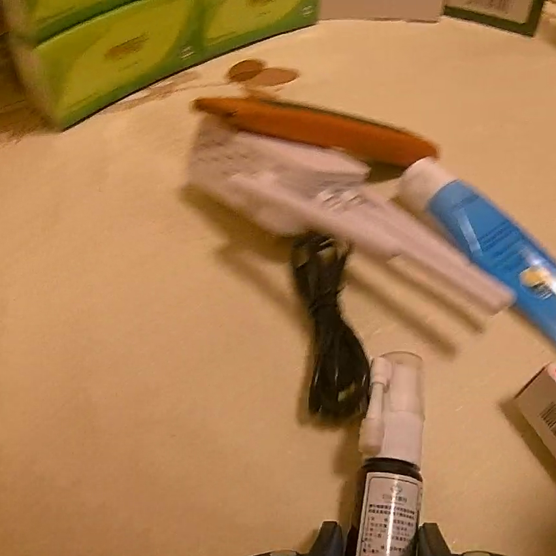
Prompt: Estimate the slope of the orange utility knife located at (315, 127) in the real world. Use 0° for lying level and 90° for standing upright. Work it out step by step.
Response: Ends: left (193, 106); right (436, 159)
Axis, right to left (right, down, forward): (-0.89, -0.04, -0.44)
Up: (-0.05, -0.64, -0.76)
Result: 24 degrees

